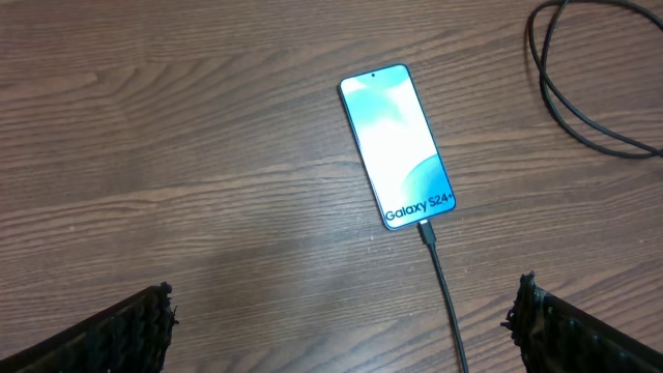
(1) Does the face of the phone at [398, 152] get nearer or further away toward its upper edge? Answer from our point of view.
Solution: Further away.
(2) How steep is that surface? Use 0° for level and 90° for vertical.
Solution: 2°.
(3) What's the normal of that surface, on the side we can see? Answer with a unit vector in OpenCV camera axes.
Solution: (0.07, -0.13, -0.99)
